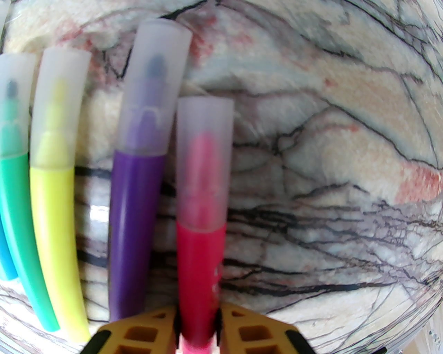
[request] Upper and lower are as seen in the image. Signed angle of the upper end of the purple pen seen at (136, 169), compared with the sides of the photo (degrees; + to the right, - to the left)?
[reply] 8
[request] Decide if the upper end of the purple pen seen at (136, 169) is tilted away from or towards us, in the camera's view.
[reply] towards
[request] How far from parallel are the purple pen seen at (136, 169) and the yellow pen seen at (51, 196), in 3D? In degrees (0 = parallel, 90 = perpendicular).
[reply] 3°
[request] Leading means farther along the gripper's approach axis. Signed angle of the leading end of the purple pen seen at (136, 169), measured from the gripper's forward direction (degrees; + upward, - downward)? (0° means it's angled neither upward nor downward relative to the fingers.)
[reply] 74
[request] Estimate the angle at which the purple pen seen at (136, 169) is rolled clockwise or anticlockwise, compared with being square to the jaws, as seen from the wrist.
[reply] clockwise by 11°
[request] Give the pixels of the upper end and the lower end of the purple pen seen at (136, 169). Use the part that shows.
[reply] (167, 19) and (127, 323)
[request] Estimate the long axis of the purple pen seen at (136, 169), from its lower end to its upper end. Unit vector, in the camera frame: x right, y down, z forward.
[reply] [0.20, -0.97, -0.16]
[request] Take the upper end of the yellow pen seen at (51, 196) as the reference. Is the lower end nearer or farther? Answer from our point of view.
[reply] farther
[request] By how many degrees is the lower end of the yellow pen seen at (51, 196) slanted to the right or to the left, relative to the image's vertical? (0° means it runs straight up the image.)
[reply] right by 3°
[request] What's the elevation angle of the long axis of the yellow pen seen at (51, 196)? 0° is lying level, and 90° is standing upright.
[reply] 4°
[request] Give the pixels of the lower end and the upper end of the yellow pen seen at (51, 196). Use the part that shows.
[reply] (81, 342) and (66, 47)
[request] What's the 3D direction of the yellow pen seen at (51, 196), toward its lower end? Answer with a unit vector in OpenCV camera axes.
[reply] [-0.17, 0.96, 0.21]
